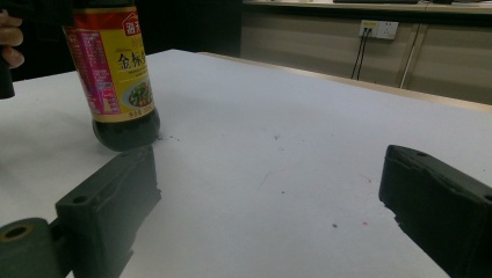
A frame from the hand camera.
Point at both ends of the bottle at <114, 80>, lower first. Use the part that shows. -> <129, 148> and <96, 0>
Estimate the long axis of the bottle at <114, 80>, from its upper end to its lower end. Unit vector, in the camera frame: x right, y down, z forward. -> [-0.02, 0.88, 0.48]
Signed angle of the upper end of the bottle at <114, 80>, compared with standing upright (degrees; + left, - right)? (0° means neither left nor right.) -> -3
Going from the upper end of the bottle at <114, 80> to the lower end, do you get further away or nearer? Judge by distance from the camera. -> further away
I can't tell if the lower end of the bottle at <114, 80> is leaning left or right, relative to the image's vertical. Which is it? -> right
